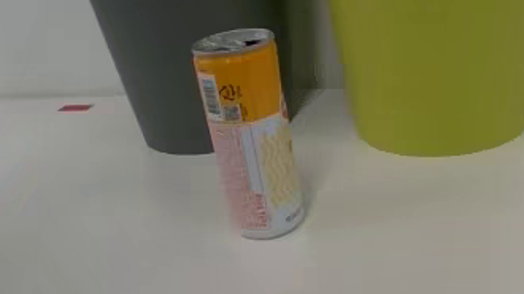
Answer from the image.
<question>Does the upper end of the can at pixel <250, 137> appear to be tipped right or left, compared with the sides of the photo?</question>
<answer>left</answer>
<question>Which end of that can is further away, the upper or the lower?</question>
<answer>lower</answer>
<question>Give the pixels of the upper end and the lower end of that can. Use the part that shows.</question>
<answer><224, 32> and <275, 237></answer>
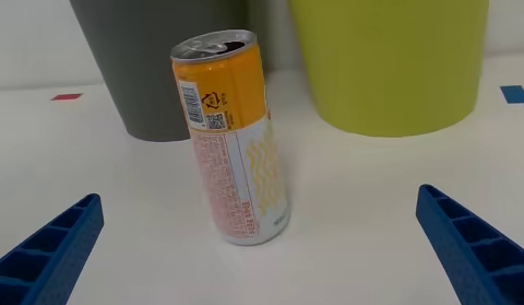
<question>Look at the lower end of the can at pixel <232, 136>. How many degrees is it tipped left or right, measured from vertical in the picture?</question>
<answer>13° right</answer>
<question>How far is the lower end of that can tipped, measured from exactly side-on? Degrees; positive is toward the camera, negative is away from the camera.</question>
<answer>-30</answer>
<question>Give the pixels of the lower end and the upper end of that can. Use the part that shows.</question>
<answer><257, 243> and <208, 33></answer>
